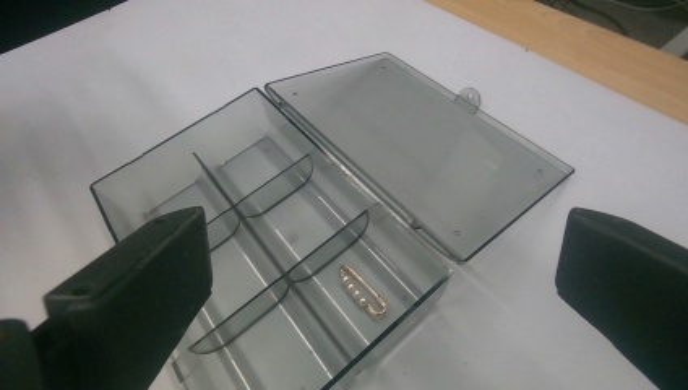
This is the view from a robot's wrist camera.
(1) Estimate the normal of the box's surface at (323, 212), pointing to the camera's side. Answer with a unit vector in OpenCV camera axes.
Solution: (-0.09, -0.53, -0.84)
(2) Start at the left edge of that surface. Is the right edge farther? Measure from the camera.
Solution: no
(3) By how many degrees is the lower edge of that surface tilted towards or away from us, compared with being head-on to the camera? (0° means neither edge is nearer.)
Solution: towards by 30°
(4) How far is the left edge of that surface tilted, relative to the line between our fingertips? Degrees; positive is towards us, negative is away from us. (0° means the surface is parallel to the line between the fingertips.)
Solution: -6
